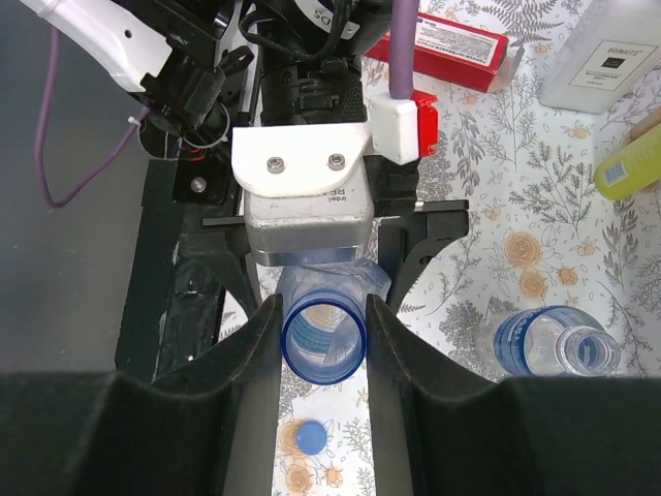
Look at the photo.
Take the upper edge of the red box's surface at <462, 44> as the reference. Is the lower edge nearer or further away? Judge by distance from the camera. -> Nearer.
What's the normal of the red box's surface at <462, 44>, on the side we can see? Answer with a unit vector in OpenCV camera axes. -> [-0.11, -0.16, -0.98]
